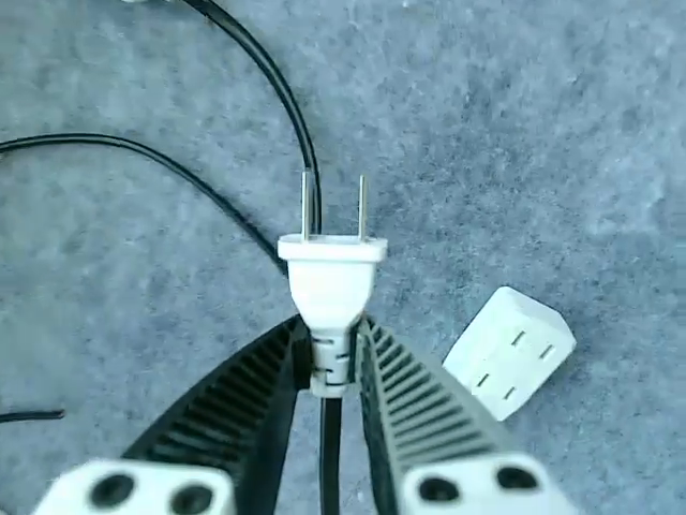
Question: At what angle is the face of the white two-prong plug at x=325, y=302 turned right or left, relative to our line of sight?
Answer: 5 degrees left

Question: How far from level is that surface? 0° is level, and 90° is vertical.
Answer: 5 degrees

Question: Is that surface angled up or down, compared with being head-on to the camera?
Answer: down

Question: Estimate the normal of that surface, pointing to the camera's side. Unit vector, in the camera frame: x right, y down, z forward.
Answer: [-0.05, 0.23, -0.97]

